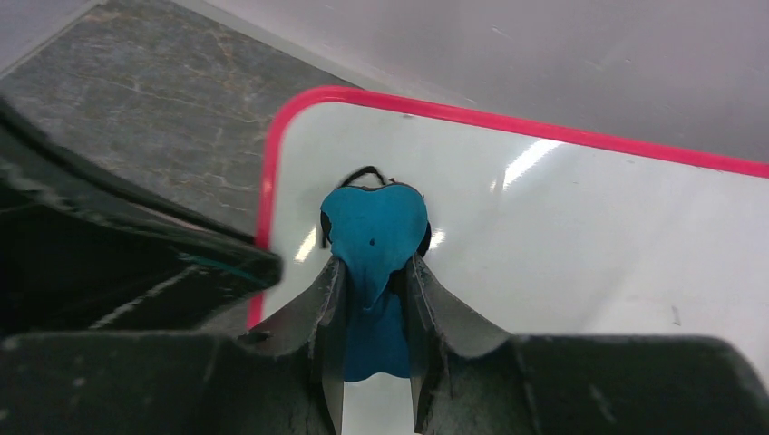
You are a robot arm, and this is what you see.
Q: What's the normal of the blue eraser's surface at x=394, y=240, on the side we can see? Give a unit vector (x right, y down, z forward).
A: [-0.02, -0.05, -1.00]
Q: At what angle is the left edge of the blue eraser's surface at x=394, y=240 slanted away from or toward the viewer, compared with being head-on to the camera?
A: 0 deg
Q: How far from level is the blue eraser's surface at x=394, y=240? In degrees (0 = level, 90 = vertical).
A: 25 deg
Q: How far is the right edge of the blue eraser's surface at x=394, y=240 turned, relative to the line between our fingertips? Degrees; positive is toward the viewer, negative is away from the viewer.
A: 2
